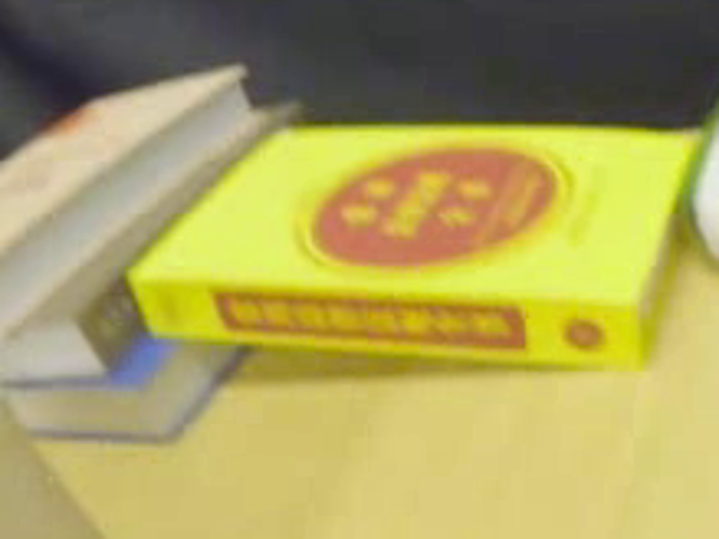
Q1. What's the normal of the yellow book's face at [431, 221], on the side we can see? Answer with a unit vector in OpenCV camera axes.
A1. [-0.24, -0.81, -0.54]

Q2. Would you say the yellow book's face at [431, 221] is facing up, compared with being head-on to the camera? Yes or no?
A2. yes

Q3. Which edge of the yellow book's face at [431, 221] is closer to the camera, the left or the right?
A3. right

